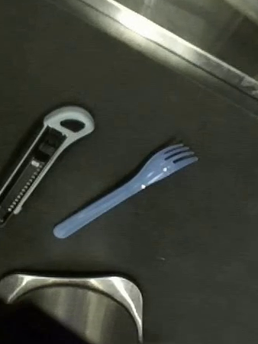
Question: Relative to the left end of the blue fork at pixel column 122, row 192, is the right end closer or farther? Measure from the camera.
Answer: Closer.

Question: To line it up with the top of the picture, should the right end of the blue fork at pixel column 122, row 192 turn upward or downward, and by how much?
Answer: Turn it down by 33°.

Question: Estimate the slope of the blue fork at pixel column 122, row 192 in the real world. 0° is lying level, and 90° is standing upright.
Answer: 1°.

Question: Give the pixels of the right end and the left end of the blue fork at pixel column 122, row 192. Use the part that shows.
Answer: column 190, row 148 and column 55, row 236

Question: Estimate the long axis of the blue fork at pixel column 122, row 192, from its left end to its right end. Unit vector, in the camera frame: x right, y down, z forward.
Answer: x=0.78, y=-0.53, z=-0.33

